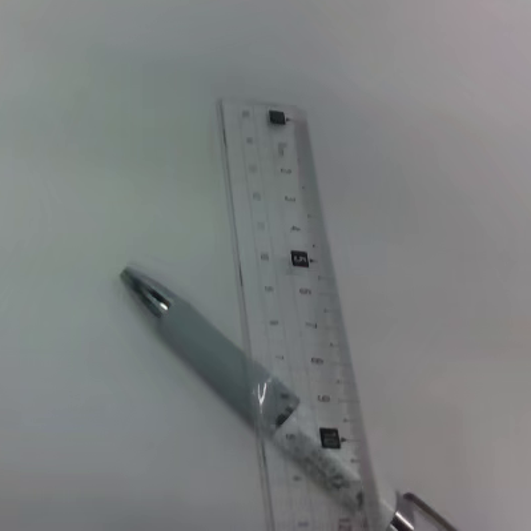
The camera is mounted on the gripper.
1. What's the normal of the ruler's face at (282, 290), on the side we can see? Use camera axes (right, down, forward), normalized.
x=0.31, y=-0.38, z=-0.87
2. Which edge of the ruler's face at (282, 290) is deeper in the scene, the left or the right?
the right edge
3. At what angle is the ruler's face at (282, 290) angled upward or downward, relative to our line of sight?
upward by 22 degrees
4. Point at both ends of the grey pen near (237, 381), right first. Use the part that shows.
(365, 504) and (124, 270)
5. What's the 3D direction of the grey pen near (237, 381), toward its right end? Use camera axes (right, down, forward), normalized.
x=0.73, y=0.68, z=-0.01
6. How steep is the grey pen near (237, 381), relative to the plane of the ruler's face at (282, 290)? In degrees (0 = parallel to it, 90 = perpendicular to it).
2 degrees
